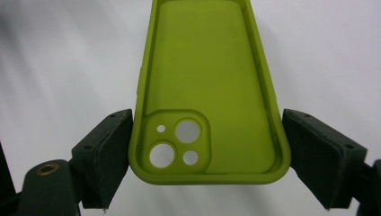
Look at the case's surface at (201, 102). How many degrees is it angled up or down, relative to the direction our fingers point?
Up by 45°
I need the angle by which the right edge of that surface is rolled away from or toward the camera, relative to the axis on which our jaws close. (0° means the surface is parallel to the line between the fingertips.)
Away by 1°
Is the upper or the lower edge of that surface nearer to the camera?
Lower
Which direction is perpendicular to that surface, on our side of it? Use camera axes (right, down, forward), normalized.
x=0.03, y=-0.46, z=-0.89
